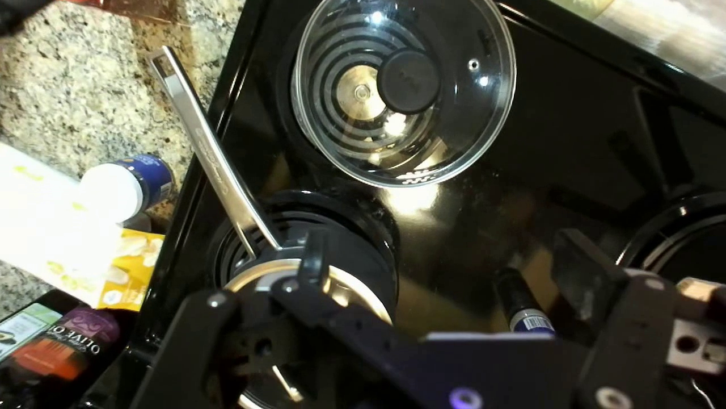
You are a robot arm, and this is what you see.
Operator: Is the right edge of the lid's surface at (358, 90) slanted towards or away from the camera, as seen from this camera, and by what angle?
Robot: 5° towards the camera
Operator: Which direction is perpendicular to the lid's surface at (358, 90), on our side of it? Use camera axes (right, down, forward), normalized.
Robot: x=-0.08, y=0.33, z=-0.94
